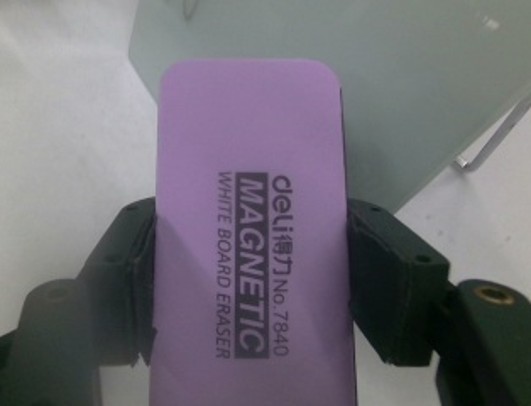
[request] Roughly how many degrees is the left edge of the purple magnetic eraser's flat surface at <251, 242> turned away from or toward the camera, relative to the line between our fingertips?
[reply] away by 4 degrees
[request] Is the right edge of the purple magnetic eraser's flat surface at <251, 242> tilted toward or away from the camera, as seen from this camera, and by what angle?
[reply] away by 2 degrees
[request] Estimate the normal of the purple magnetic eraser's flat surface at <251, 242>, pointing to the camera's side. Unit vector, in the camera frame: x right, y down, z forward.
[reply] [0.08, -0.13, -0.99]
